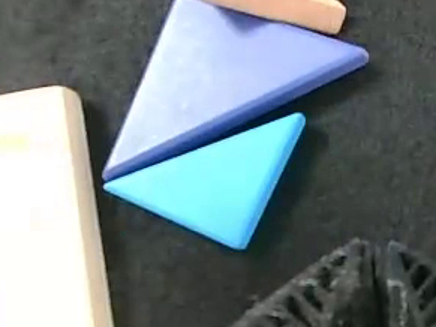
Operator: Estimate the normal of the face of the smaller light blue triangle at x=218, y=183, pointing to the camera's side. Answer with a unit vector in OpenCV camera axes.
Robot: (-0.29, -0.15, -0.94)
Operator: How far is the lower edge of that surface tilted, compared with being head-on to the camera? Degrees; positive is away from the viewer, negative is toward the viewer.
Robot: -7
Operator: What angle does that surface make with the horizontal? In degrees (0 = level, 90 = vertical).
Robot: 2°
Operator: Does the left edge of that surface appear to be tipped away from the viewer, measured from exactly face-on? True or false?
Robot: true
